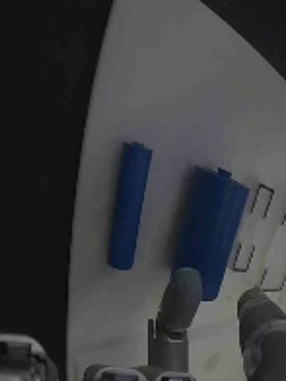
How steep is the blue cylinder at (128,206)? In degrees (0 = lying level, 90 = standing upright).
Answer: 1 degree
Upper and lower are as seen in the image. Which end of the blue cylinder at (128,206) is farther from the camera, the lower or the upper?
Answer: the lower end
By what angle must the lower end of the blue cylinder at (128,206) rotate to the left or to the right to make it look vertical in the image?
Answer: turn it to the right by 10 degrees
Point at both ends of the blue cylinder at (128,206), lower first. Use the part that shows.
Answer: (118,269) and (140,143)
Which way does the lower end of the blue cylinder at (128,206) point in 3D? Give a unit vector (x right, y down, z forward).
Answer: x=-0.23, y=0.96, z=0.16
